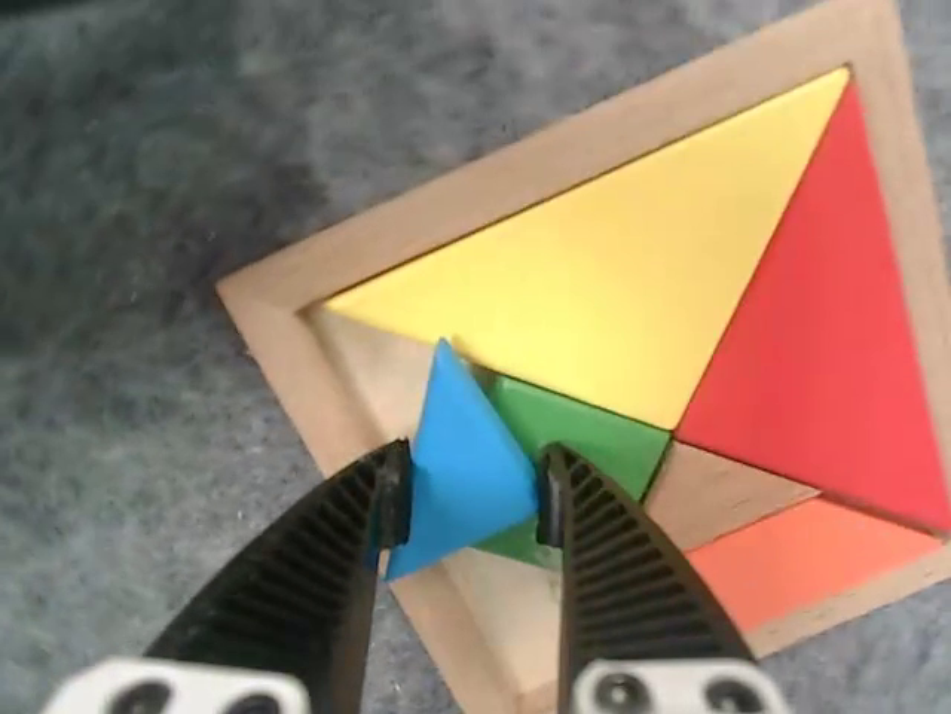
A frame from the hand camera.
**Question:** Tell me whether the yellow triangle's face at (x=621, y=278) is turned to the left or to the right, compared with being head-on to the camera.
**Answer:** right

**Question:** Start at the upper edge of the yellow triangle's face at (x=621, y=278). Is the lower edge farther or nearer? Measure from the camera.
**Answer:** farther

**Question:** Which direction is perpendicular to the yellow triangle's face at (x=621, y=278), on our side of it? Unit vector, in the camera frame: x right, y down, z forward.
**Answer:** (0.09, 0.28, -0.96)

